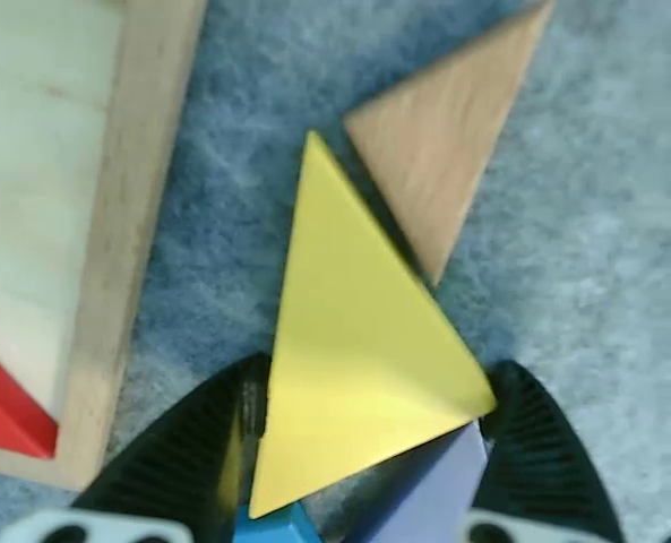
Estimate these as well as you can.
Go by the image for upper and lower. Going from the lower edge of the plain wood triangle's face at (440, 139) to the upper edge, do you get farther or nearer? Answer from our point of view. nearer
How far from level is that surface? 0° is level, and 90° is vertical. 4°
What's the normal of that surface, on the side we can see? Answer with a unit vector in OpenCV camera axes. x=-0.05, y=0.46, z=-0.89
